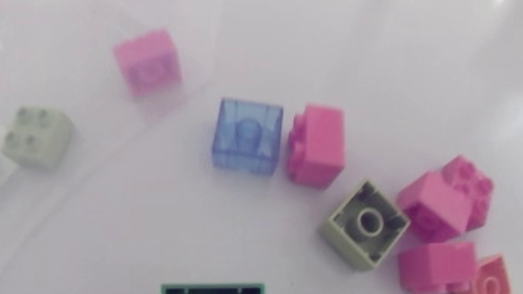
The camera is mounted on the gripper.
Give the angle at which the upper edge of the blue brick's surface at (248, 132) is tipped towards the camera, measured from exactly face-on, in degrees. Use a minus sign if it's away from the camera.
-27

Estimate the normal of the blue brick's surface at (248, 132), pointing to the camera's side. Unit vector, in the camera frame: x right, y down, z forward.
x=0.13, y=-0.42, z=-0.90

